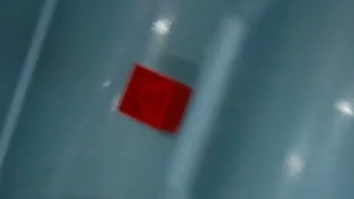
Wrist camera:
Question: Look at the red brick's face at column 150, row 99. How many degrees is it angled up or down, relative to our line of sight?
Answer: up by 8°

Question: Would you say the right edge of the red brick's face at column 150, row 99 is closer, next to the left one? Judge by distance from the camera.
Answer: yes

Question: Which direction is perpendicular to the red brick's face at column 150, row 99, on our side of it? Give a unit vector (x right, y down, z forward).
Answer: [-0.36, -0.14, -0.92]

